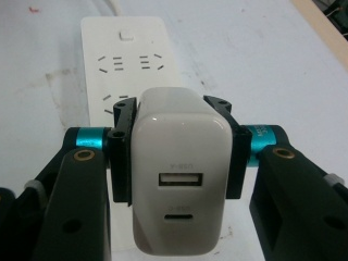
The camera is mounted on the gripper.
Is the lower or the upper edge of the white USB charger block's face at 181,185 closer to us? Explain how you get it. Normal (right, down, forward): (0.09, 0.29, -0.95)
Result: Upper.
